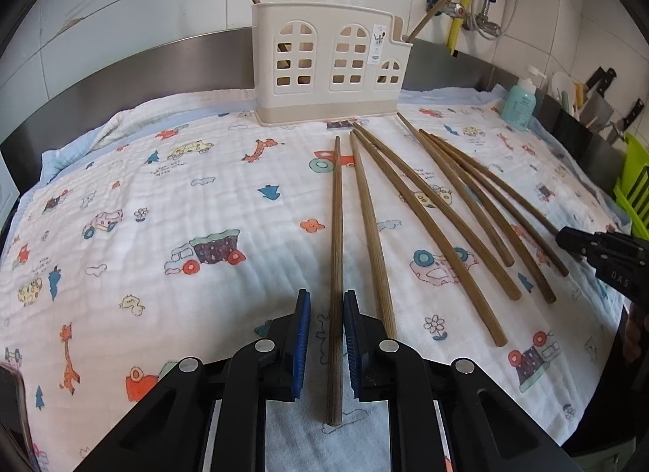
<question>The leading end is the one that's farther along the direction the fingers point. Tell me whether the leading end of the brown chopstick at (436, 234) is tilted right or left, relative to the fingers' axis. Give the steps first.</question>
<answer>Ends: upper (354, 131); lower (503, 346)
Axis, lower to upper (right, down, forward): [-0.32, -0.75, 0.59]
Fingers: [0.00, -0.27, 0.96]
Result: left</answer>
